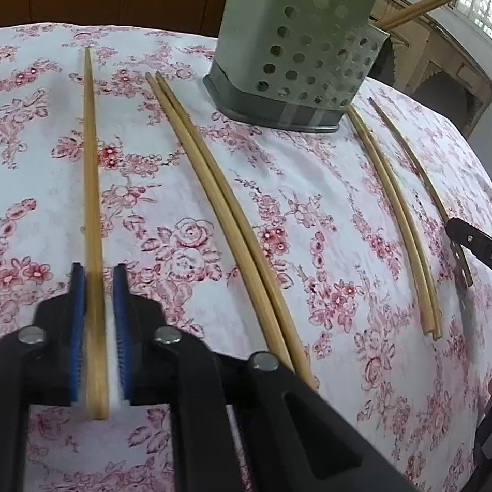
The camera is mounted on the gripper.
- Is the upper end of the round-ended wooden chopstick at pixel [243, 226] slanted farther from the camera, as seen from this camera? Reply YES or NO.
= YES
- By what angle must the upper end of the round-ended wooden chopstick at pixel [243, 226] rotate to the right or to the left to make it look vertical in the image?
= turn it right by 26 degrees
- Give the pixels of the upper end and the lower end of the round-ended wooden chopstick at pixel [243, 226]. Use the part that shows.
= [156, 73] and [307, 388]
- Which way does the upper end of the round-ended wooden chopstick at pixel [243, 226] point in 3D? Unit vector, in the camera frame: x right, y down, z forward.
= (-0.41, -0.85, 0.33)
